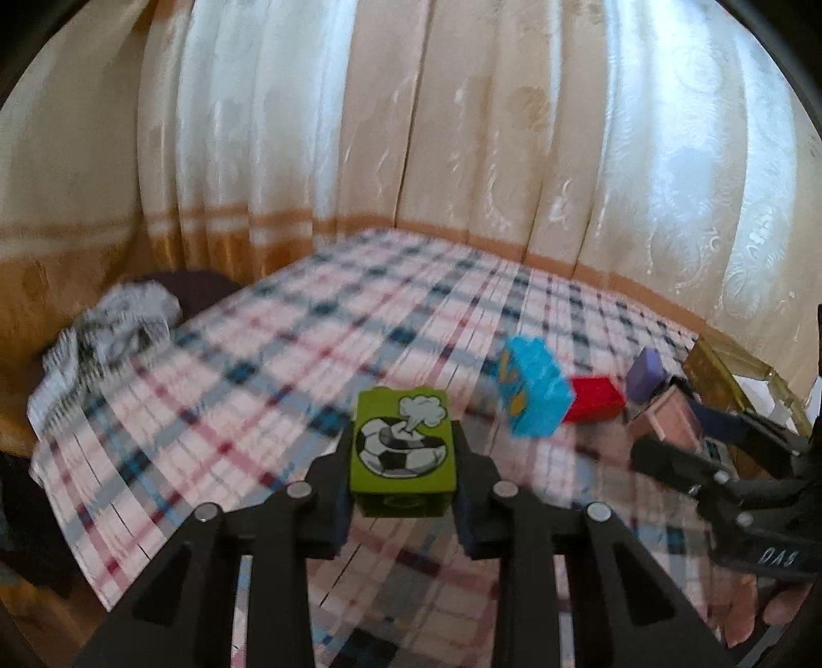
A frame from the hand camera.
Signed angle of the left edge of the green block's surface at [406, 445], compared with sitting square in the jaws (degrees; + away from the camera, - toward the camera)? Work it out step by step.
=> Normal (right, down, forward): (0.01, -0.76, -0.65)
Line between the fingertips: (1.00, 0.01, 0.04)
Result: 1
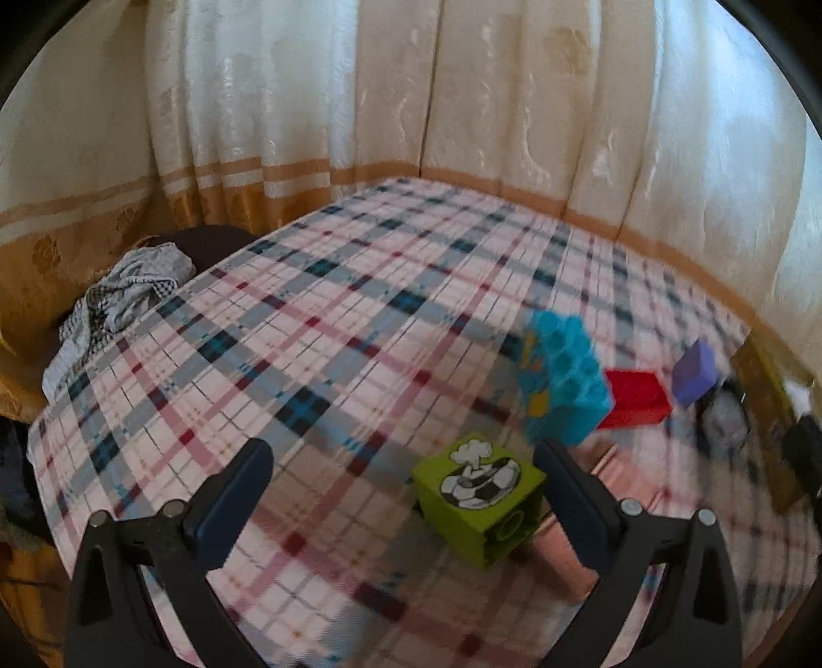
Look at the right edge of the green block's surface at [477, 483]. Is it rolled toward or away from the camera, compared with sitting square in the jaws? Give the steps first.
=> Normal (right, down, forward): (-0.20, -0.88, -0.44)
Line between the fingertips: (1.00, 0.01, 0.04)
Result: toward
